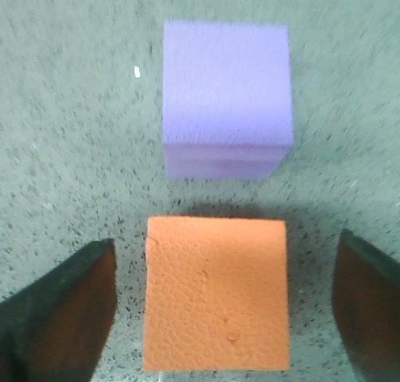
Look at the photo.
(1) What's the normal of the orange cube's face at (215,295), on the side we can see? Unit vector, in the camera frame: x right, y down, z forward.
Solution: (0.01, -0.24, -0.97)
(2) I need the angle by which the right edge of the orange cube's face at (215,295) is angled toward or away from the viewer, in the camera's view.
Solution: away from the viewer by 3 degrees
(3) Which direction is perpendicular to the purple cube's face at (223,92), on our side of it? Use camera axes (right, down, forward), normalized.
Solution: (0.01, -0.19, -0.98)
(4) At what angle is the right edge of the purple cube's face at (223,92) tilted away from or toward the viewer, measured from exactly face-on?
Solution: away from the viewer by 5 degrees
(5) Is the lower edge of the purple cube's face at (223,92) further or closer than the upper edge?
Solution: closer
